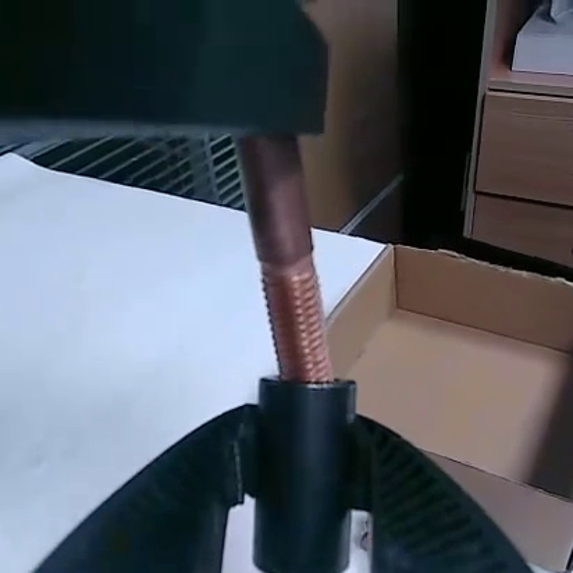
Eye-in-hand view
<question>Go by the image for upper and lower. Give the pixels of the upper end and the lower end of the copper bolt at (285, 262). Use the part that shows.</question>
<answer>(263, 134) and (307, 385)</answer>
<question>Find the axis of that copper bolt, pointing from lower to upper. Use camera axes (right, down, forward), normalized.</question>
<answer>(-0.17, -0.93, -0.33)</answer>
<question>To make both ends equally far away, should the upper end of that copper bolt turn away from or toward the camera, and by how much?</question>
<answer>Turn it away from the camera by 18 degrees.</answer>
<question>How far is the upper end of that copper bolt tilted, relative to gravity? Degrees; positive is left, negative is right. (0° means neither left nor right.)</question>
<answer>2</answer>
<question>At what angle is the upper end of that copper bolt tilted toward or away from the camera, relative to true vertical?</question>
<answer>Away by 18 degrees.</answer>
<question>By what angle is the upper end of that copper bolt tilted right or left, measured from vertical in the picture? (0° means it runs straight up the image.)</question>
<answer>Left by 10 degrees.</answer>
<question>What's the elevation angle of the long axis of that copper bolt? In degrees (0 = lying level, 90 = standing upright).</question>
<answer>72 degrees.</answer>
